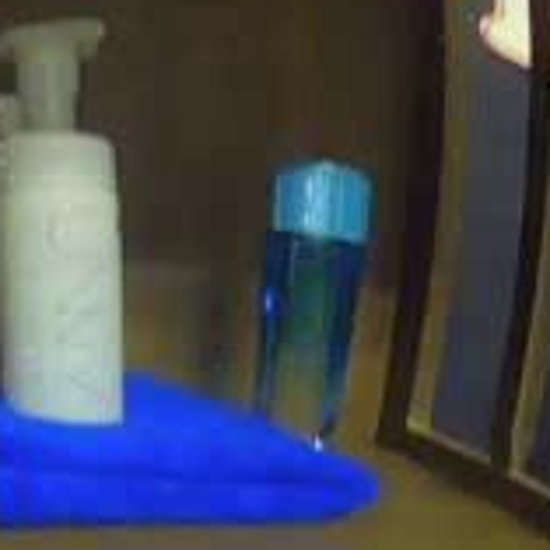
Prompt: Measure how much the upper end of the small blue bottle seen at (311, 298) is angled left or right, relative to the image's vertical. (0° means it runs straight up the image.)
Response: 7° right.

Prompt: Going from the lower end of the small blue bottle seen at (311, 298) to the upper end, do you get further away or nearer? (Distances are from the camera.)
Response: Nearer.

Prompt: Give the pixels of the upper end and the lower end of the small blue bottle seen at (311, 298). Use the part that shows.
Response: (324, 160) and (292, 438)

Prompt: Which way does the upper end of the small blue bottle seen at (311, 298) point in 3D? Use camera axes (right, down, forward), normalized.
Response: (0.13, -0.97, -0.22)

